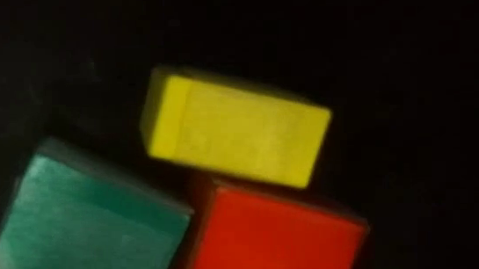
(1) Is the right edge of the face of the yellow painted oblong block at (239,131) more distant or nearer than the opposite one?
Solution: More distant.
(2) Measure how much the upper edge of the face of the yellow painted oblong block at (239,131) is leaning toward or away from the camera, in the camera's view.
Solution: 10° toward.
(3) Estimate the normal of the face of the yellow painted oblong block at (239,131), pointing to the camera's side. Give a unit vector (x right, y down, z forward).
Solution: x=0.21, y=0.18, z=-0.96
